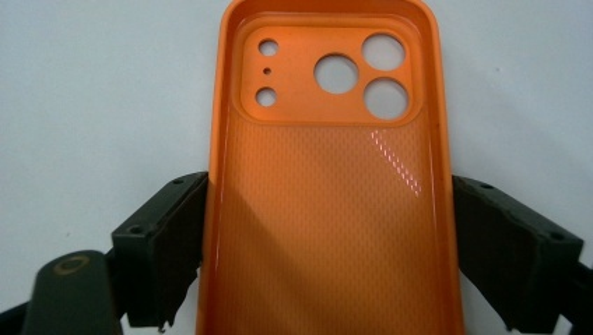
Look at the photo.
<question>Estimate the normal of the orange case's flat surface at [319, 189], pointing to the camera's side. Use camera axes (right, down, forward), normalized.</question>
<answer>x=-0.01, y=-0.24, z=-0.97</answer>
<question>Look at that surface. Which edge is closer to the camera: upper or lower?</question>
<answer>The lower edge</answer>
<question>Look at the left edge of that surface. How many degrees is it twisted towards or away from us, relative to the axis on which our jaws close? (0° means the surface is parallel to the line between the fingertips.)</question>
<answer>Away from us by 1°</answer>
